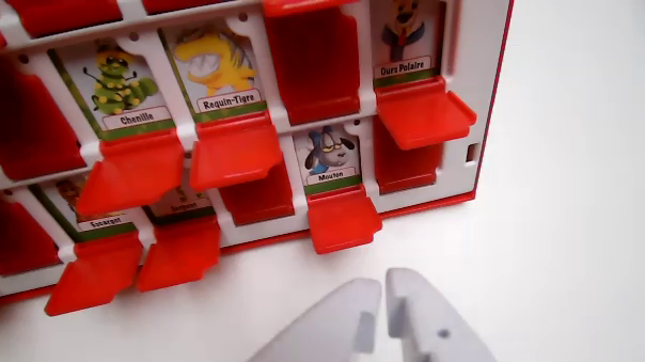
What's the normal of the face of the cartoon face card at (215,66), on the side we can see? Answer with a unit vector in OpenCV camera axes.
[0.20, 0.56, -0.80]

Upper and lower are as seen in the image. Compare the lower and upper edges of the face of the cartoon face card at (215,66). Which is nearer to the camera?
upper

